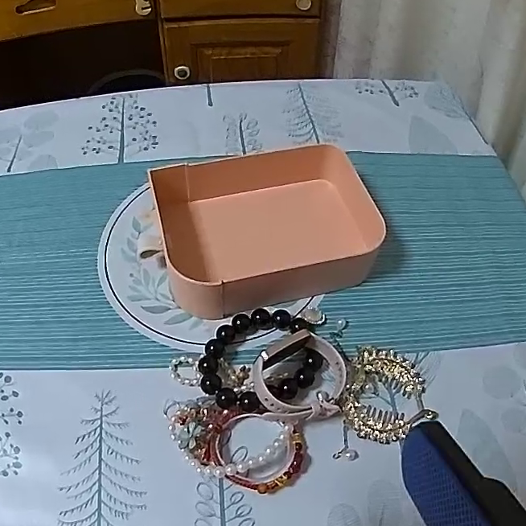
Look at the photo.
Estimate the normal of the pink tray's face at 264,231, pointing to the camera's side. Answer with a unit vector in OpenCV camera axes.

[0.05, -0.60, -0.80]

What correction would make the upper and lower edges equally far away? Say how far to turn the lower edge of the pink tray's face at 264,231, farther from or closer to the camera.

Turn it farther from the camera by 41 degrees

